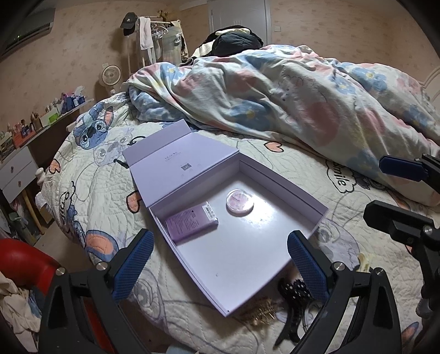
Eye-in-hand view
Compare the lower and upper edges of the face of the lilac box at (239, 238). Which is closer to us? the lower edge
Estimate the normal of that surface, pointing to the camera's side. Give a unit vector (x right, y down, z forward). x=-0.12, y=-0.72, z=-0.69
